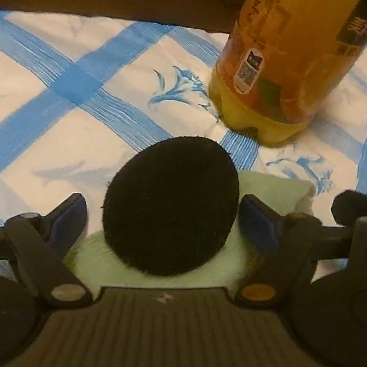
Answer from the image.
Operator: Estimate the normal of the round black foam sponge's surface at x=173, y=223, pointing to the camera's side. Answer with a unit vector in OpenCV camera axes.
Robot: (0.05, -0.06, -1.00)
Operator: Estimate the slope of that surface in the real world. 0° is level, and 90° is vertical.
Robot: 27 degrees.
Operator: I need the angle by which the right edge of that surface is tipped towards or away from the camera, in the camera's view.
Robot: 1 degree away.
